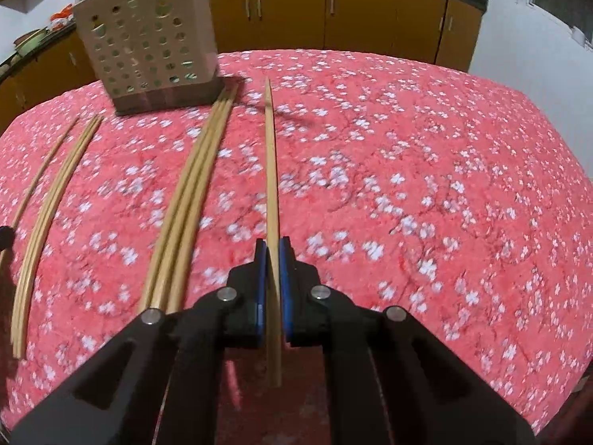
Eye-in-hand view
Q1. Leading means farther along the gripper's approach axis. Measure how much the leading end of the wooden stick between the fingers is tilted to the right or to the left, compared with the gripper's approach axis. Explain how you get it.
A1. Ends: upper column 269, row 77; lower column 276, row 386
Axis, lower to upper (right, down, forward): [-0.08, -0.85, 0.52]
Fingers: [-0.09, -0.39, 0.91]
Result: left by 2 degrees

